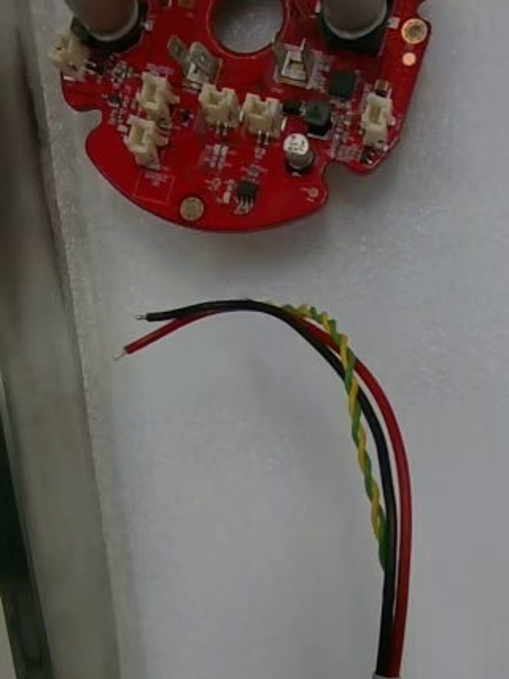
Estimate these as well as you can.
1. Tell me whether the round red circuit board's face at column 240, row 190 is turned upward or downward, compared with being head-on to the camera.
upward
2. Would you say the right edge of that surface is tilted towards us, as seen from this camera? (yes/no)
yes
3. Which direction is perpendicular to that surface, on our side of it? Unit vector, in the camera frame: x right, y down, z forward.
x=-0.28, y=-0.25, z=-0.93
